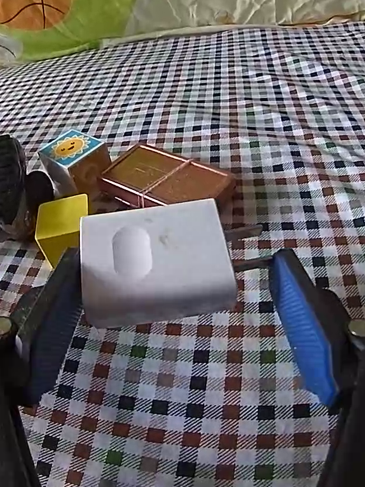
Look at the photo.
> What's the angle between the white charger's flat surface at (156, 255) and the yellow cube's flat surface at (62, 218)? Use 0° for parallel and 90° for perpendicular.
11°.
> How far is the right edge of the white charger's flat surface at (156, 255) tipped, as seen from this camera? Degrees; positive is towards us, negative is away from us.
5
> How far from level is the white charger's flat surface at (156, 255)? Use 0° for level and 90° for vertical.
14°.
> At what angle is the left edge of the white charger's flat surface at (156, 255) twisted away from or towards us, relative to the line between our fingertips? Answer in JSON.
{"direction": "away", "degrees": 2}
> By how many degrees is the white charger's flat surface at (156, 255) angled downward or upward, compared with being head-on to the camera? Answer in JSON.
{"direction": "up", "degrees": 26}
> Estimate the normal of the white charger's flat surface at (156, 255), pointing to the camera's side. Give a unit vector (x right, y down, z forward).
(-0.02, -0.47, -0.88)
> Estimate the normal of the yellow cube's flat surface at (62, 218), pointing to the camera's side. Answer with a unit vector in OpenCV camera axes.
(-0.11, -0.62, -0.78)
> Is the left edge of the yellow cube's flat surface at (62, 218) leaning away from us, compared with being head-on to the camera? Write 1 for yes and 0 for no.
1
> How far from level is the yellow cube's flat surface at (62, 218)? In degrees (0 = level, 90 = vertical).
3°.
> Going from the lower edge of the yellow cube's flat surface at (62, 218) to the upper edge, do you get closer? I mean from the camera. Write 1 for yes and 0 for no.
0
